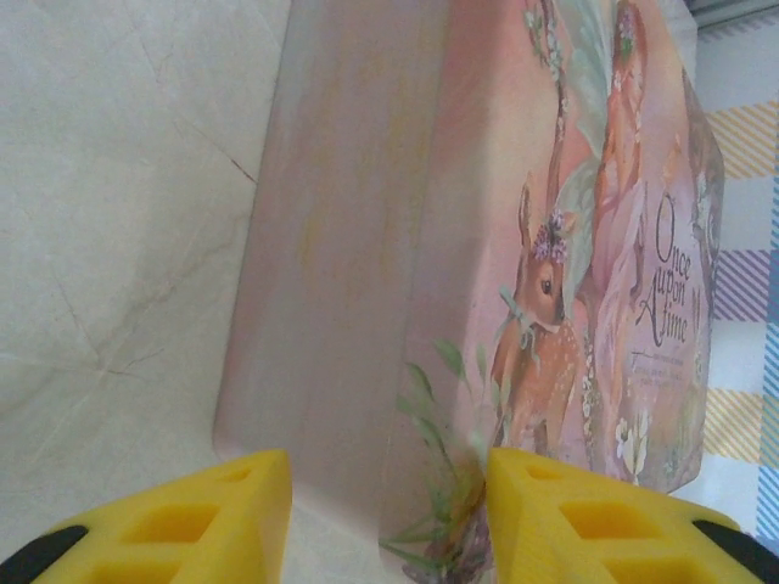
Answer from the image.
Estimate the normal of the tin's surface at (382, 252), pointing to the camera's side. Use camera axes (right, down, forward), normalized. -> (-0.66, -0.19, -0.73)
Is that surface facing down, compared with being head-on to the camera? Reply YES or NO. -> NO
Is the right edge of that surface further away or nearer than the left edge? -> Nearer.
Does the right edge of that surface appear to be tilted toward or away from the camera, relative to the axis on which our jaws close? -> Toward.
